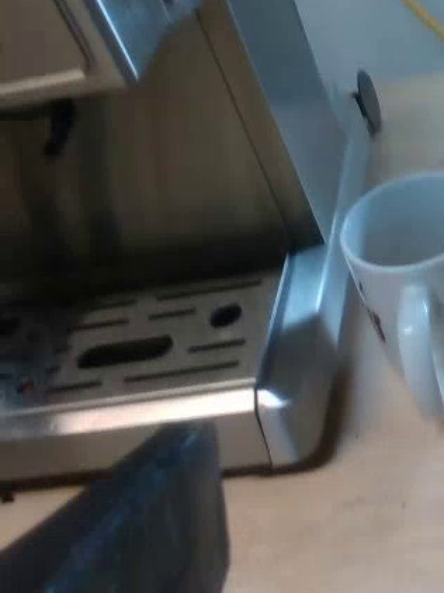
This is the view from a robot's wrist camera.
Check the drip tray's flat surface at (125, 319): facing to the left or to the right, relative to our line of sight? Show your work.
Normal (right, down, forward): x=-0.37, y=-0.71, z=-0.59
Result: Left
